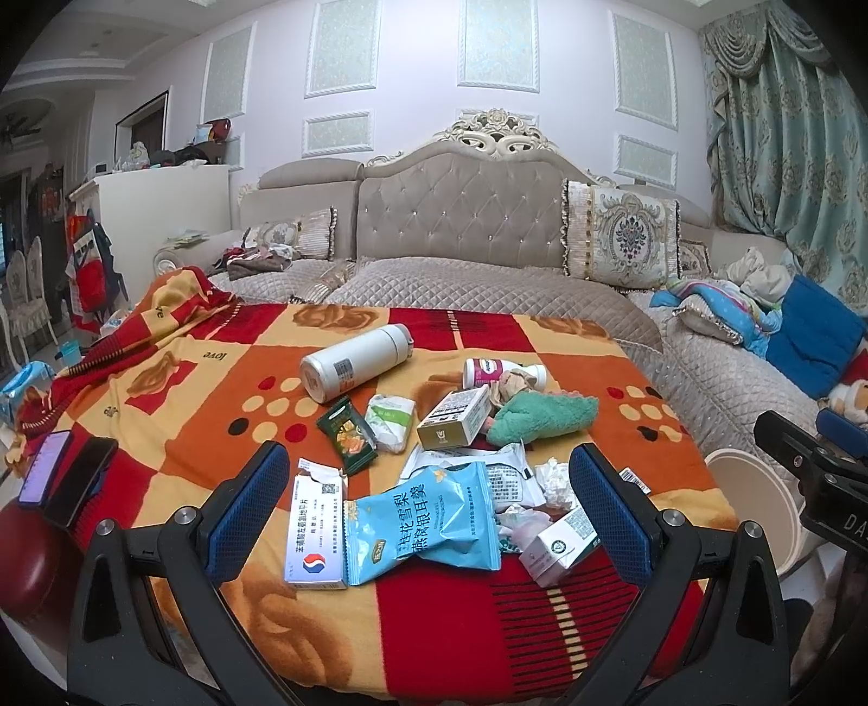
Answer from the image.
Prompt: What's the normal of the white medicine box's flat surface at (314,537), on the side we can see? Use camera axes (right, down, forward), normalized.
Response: (0.02, -0.88, -0.47)

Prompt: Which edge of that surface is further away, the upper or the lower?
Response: upper

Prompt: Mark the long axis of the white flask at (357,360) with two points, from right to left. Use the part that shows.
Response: (411,335) and (303,386)

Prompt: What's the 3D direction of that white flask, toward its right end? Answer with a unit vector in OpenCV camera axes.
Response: (0.62, -0.34, 0.71)

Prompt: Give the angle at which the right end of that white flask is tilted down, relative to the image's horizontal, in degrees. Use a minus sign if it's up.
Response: -25

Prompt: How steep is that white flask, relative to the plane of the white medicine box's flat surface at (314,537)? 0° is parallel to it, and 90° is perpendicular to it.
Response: 1°

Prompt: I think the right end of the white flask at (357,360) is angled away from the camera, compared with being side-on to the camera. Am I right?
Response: yes

